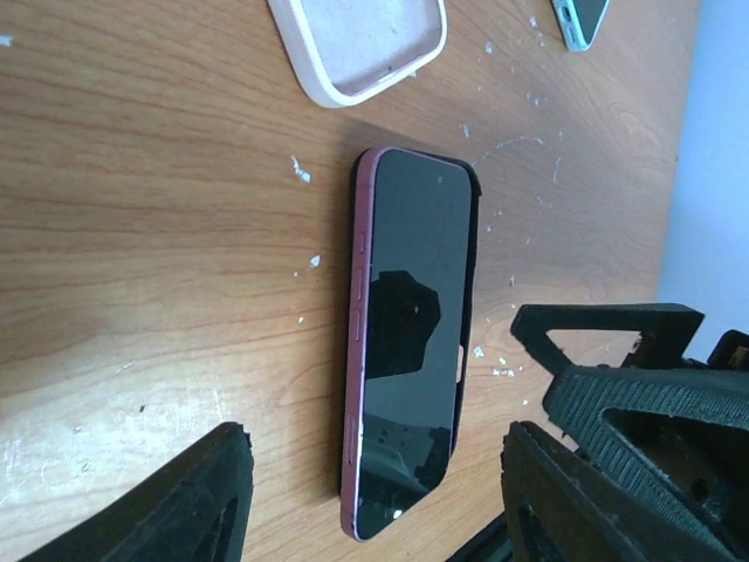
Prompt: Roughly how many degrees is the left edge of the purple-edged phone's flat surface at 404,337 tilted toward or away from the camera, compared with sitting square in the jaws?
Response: 52° toward the camera

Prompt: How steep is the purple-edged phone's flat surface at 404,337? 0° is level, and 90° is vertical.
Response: 3°

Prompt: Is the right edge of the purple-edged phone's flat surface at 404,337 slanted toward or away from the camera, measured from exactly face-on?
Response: away from the camera

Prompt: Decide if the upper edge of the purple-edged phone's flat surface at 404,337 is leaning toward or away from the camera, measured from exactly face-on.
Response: toward the camera

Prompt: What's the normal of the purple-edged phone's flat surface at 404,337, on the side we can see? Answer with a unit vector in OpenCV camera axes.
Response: x=0.78, y=0.12, z=-0.61

